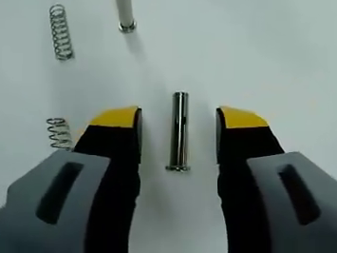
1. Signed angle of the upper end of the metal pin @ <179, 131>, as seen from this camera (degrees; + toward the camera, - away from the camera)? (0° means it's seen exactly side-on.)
-3
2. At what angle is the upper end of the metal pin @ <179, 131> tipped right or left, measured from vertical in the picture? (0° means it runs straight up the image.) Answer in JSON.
{"direction": "right", "degrees": 1}
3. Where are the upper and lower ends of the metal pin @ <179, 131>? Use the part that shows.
<180, 91> and <178, 171>
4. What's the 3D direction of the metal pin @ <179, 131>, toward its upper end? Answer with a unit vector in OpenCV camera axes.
[0.04, -1.00, 0.07]
